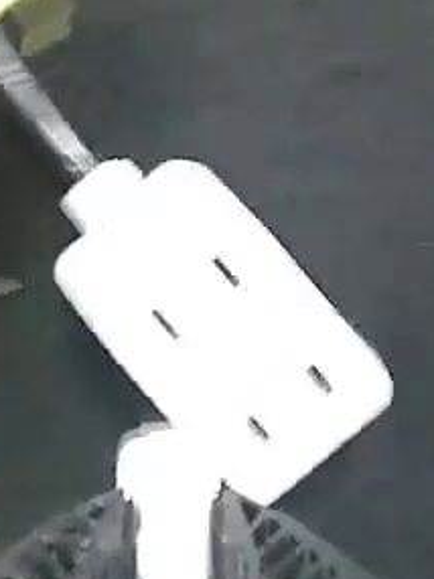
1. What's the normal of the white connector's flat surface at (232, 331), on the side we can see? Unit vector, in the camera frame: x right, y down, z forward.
(0.05, 0.05, -1.00)
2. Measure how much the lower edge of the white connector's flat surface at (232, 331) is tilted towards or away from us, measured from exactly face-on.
6 degrees away from us
